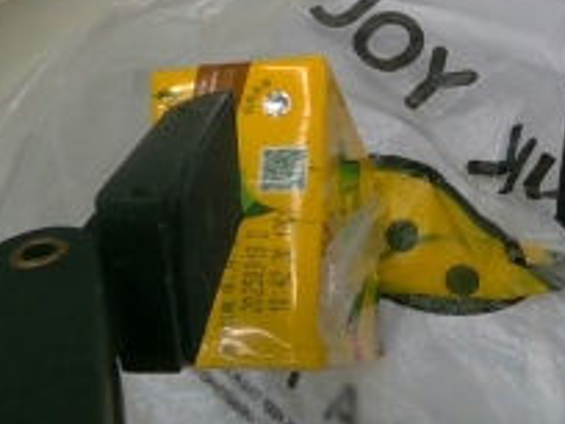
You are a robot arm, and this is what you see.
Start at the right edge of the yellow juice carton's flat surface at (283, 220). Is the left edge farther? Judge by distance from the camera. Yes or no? Yes
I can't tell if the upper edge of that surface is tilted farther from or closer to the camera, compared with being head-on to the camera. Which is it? Farther
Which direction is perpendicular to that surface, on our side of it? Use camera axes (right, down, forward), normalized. (-0.20, -0.20, -0.96)
